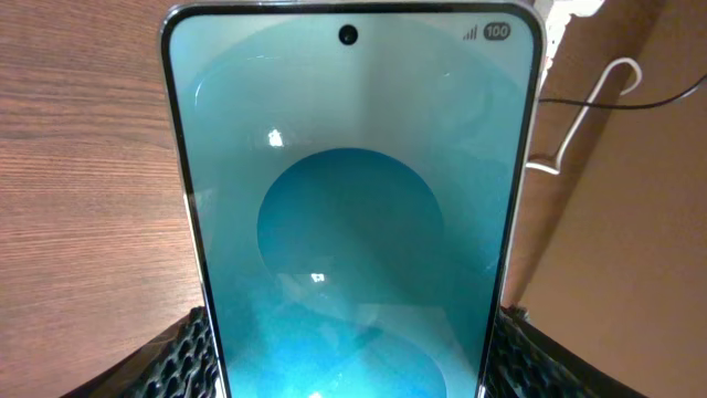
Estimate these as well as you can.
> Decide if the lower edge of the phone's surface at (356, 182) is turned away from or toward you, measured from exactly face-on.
Away from me
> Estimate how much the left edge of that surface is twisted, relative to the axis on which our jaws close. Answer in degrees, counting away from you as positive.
1
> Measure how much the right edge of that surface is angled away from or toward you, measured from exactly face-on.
Toward me by 1 degree
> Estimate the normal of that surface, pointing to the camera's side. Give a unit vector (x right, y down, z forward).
x=-0.02, y=0.34, z=-0.94
